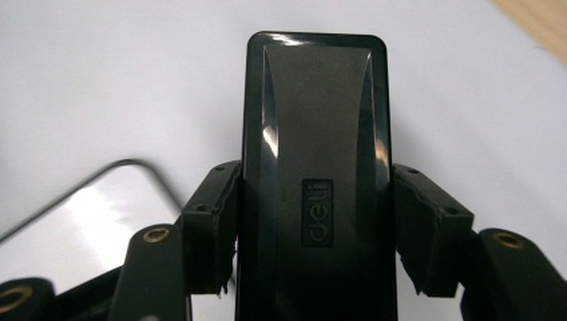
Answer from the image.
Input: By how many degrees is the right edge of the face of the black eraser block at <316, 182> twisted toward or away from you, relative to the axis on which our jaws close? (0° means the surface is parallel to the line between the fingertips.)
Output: 1° toward me
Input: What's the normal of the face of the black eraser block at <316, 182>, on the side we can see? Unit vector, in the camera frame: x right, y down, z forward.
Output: (-0.01, -0.12, -0.99)
